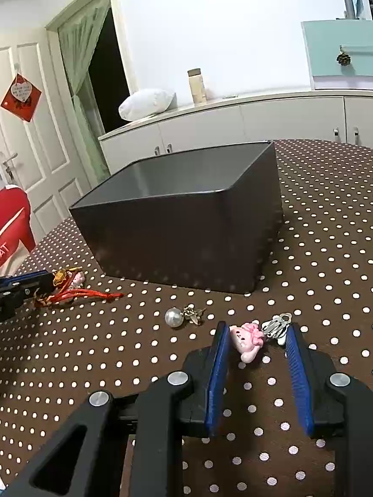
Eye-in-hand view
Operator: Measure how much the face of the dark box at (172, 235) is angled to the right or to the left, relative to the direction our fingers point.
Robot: Left by 18°.
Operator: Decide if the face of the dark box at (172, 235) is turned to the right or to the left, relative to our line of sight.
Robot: Left.
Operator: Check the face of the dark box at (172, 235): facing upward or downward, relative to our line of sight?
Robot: Down.
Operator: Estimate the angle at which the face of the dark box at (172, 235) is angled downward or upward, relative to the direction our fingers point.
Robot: Down by 27°.
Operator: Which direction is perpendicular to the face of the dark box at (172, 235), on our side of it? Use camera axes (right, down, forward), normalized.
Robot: (-0.46, 0.60, -0.65)
